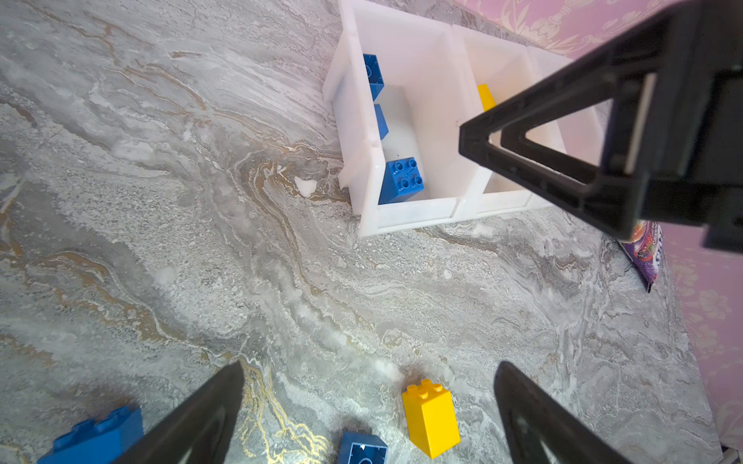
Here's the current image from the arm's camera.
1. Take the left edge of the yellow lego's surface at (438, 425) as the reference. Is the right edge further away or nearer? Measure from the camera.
Further away
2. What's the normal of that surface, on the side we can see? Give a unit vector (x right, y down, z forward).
(0.41, -0.22, -0.88)
